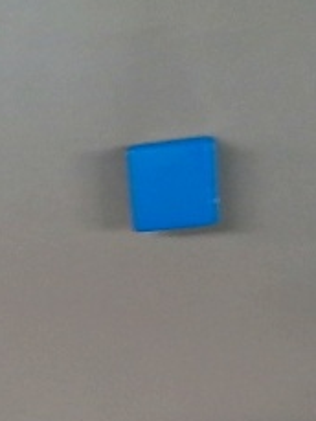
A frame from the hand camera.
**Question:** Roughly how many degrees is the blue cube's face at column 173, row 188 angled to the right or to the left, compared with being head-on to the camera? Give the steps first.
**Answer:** Normal (right, down, forward): x=-0.05, y=0.17, z=-0.98
Result: to the left by 2 deg

